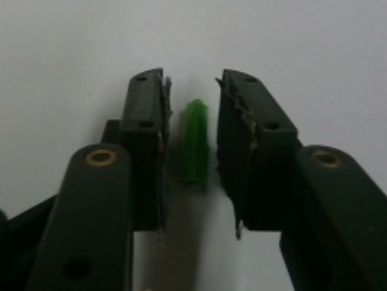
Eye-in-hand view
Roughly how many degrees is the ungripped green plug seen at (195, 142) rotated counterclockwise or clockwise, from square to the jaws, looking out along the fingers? 5° CW.
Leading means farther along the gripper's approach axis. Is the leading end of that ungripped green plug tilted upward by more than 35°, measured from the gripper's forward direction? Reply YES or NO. YES
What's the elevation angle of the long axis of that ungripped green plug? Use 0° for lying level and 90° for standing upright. 1°.
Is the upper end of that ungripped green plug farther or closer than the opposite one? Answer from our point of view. Farther.
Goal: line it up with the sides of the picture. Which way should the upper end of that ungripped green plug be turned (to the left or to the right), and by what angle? Turn it 2° left.
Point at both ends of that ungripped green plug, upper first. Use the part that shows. (196, 99) and (193, 185)
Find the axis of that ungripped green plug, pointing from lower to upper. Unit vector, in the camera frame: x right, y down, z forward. [0.03, -0.97, 0.23]
